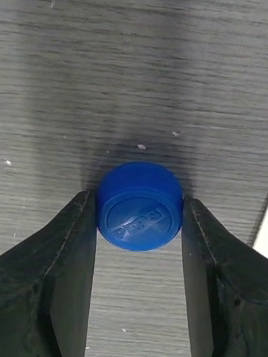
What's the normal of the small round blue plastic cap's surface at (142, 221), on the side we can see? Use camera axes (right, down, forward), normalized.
[0.00, 0.53, -0.85]
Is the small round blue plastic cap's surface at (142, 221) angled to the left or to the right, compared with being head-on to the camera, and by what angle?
To the right by 1°.
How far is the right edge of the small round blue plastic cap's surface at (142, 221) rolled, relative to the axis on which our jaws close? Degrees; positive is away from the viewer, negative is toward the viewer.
2
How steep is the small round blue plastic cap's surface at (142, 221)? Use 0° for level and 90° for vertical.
6°.
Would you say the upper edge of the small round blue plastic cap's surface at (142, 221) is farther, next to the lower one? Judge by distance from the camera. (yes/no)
No.
